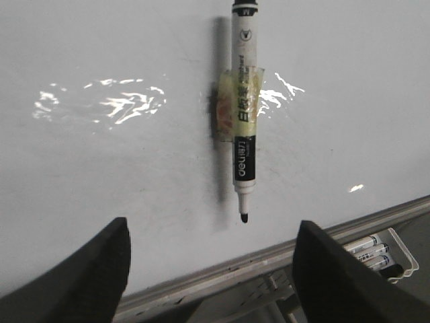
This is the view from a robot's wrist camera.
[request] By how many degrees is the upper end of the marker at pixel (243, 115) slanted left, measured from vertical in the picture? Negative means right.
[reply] 1
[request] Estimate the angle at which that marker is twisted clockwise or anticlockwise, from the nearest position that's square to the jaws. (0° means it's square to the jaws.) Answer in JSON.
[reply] {"direction": "anticlockwise", "degrees": 4}
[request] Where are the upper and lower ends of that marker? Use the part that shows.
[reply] (242, 0) and (245, 222)
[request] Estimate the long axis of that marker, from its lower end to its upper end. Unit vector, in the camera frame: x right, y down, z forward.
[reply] x=-0.03, y=-0.98, z=-0.20
